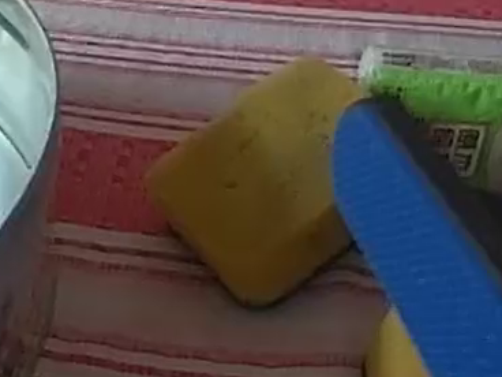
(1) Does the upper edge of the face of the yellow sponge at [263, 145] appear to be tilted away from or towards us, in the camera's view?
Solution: Away from us.
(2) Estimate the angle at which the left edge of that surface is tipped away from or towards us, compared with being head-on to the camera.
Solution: Away from us by 12°.
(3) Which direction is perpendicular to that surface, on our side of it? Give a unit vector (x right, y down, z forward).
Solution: x=-0.17, y=-0.55, z=-0.81
